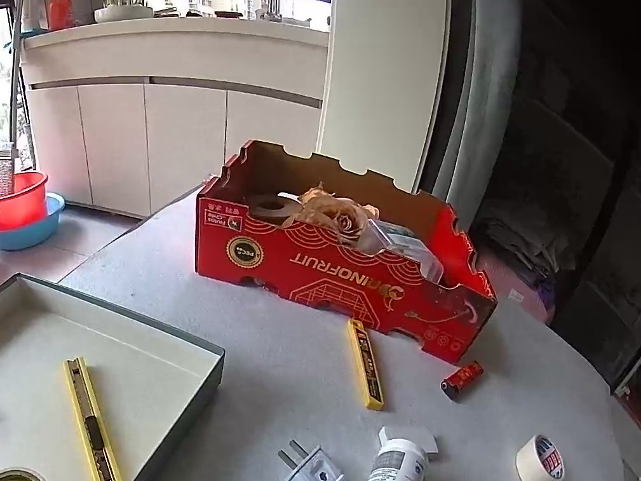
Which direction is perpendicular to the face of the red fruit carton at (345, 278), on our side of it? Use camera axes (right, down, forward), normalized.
(-0.09, 0.47, -0.88)
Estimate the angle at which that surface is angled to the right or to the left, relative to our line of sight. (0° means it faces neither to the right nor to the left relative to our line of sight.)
left by 4 degrees
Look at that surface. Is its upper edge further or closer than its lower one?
closer
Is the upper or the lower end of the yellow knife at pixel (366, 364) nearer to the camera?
lower
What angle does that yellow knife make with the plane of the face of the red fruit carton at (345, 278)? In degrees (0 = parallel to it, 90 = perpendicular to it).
75 degrees
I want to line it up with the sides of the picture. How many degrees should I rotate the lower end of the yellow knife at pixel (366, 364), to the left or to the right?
turn it left by 14 degrees
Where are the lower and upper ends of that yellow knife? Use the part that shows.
(376, 411) and (353, 318)
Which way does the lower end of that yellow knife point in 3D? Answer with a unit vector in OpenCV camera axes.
(0.17, 0.48, -0.86)
